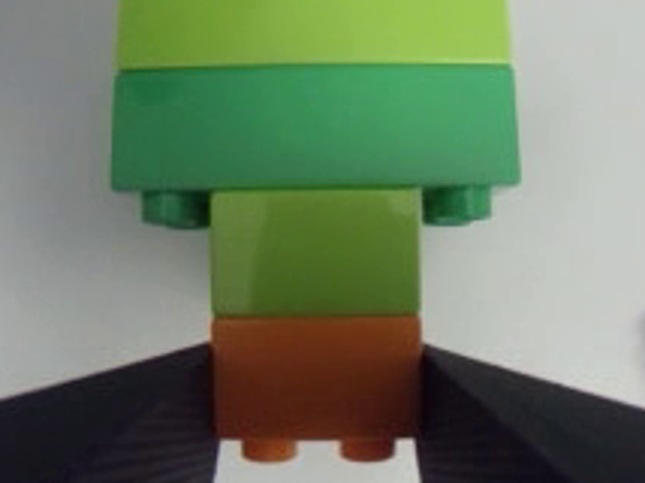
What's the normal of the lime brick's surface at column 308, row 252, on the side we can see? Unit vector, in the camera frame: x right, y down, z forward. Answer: x=-0.03, y=-0.01, z=-1.00
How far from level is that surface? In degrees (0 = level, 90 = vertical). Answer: 5°
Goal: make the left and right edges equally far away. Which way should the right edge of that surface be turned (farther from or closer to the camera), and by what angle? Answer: turn it 3° farther from the camera
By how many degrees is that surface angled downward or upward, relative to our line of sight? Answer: 0°
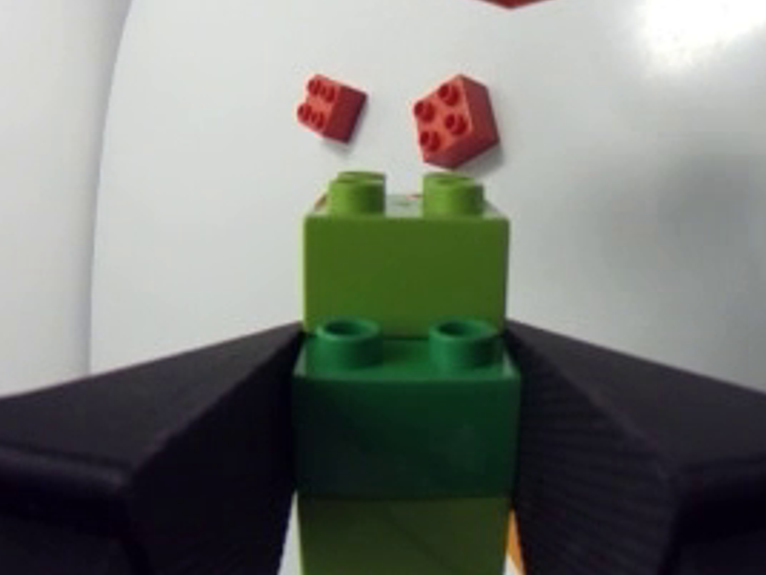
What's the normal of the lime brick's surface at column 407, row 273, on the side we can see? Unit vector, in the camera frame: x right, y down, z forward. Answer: x=-0.07, y=0.24, z=-0.97
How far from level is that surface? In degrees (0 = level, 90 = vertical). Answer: 48°
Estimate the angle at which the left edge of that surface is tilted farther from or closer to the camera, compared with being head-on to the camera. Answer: 2° farther
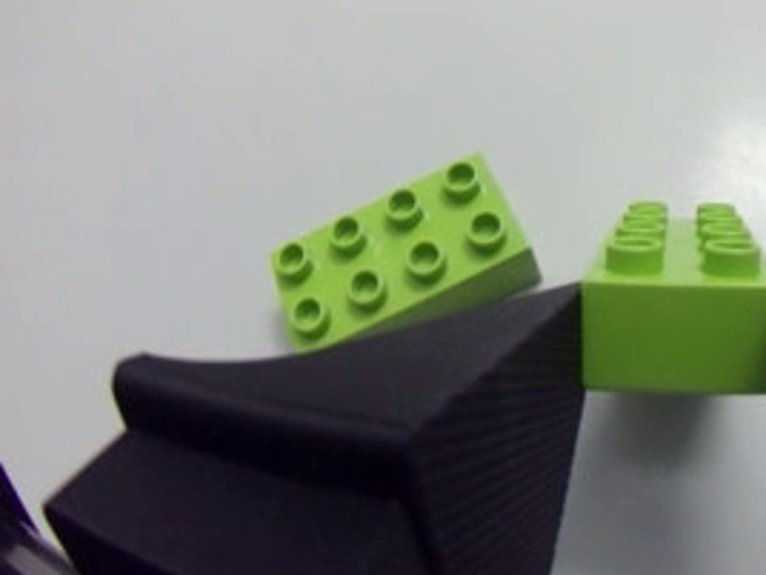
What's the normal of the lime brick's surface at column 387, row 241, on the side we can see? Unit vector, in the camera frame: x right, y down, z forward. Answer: x=-0.33, y=-0.36, z=-0.87
